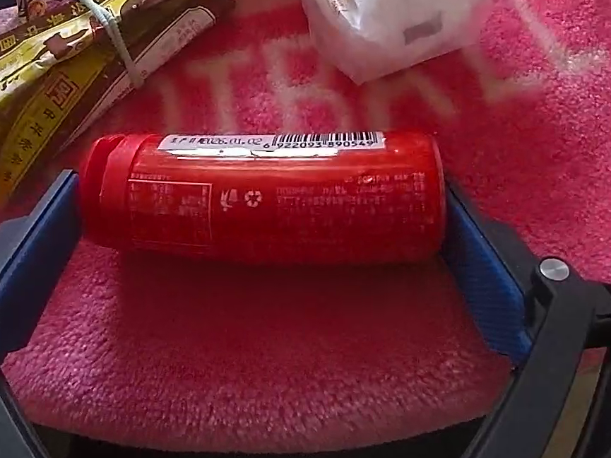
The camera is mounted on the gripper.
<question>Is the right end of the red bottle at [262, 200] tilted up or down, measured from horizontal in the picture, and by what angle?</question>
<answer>Down by 2 degrees.</answer>
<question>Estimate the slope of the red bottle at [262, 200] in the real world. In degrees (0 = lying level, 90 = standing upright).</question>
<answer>4 degrees.</answer>
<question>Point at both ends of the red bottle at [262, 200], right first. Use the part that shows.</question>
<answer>[444, 198] and [80, 184]</answer>
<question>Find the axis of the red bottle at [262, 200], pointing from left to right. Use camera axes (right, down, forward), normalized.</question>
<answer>[1.00, 0.03, -0.06]</answer>
